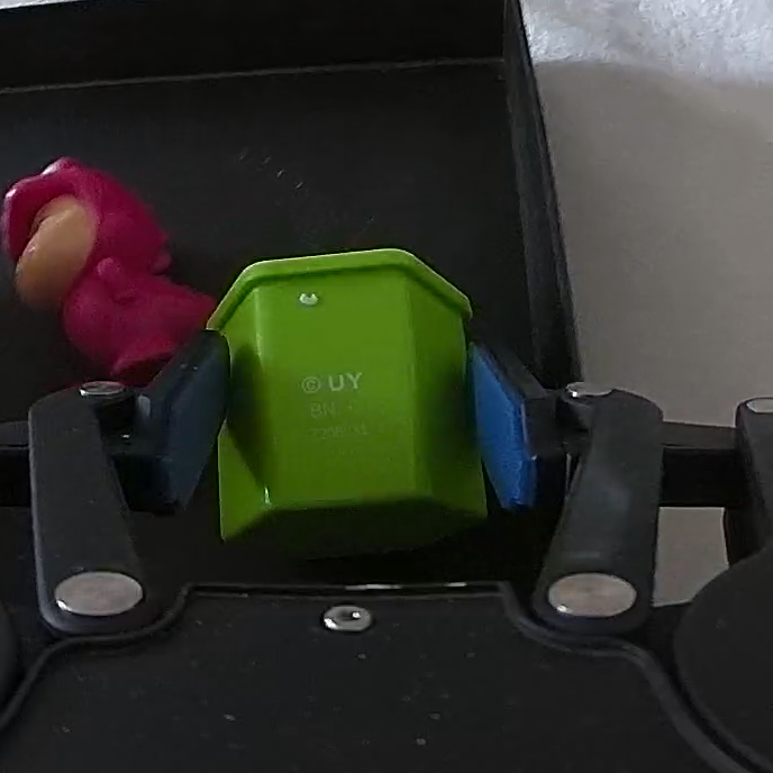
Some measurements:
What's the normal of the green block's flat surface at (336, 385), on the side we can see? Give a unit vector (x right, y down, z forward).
(-0.09, -0.33, -0.94)
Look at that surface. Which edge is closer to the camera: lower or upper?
the lower edge
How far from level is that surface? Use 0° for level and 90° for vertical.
11 degrees
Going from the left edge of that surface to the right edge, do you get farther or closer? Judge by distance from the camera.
closer
